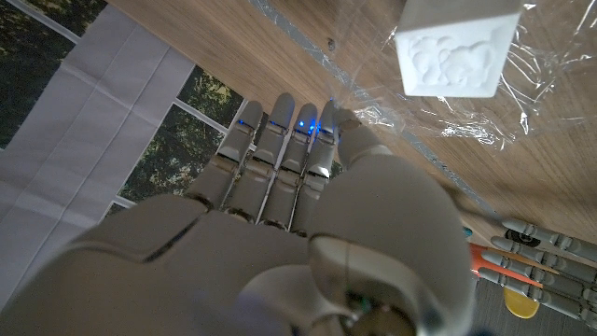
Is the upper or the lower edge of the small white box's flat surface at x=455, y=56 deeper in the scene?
the lower edge
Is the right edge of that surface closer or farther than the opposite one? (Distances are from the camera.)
closer
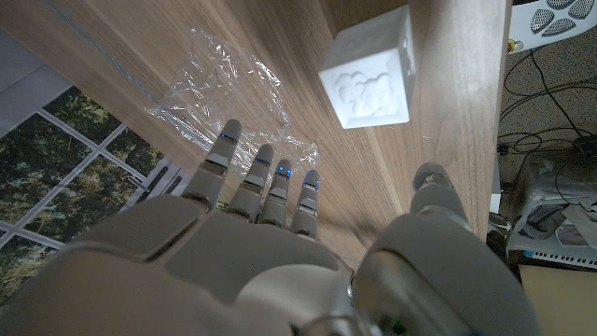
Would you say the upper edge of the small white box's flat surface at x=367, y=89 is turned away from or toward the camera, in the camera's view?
toward the camera
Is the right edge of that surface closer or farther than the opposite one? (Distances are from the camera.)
closer
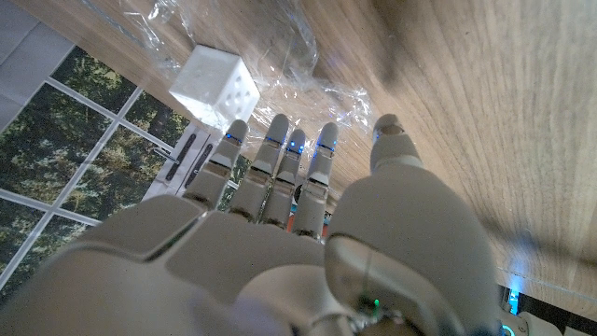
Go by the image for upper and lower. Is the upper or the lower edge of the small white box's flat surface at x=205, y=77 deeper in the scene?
the upper edge
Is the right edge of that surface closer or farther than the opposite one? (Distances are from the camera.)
closer
